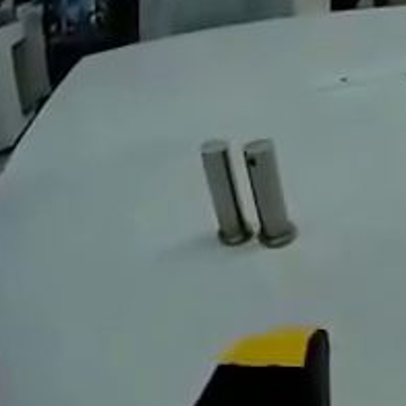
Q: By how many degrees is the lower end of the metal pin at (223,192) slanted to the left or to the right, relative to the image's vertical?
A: To the right by 13°
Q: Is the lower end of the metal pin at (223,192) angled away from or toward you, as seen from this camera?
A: Away from me
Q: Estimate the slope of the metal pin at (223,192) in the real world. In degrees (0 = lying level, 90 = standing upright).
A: 89°
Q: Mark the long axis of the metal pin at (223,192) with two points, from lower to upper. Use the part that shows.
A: (237,244) and (212,139)
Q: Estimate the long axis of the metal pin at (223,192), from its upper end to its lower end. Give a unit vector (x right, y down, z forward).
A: (0.24, 0.85, 0.48)
